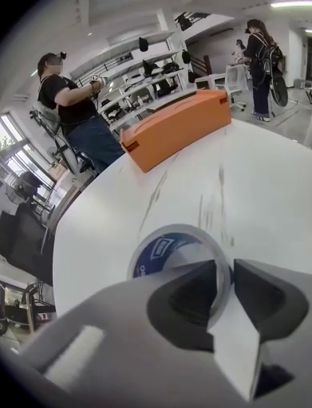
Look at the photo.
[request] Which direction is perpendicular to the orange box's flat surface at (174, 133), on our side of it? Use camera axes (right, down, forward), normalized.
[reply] x=0.25, y=0.60, z=-0.76
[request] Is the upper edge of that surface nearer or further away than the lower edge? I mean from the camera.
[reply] Nearer
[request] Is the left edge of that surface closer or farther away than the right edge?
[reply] Closer
